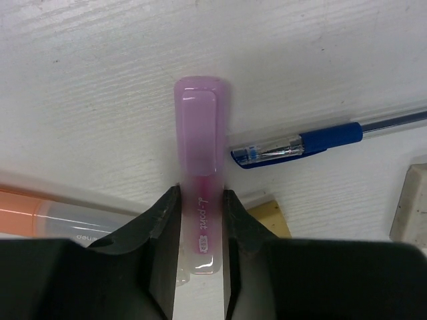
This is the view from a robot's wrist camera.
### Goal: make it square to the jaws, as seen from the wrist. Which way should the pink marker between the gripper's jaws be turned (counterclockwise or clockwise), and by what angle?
0°

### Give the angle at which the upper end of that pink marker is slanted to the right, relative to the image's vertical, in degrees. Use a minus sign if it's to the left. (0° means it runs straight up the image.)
-1

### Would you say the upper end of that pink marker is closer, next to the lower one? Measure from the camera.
yes

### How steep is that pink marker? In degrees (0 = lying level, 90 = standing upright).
1°

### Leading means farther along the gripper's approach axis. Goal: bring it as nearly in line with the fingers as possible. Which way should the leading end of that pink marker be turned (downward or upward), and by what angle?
turn it down by 64°

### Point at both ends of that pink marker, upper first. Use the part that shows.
x=200, y=76 and x=203, y=273

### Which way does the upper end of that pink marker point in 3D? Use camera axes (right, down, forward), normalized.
(0.01, -0.92, -0.40)

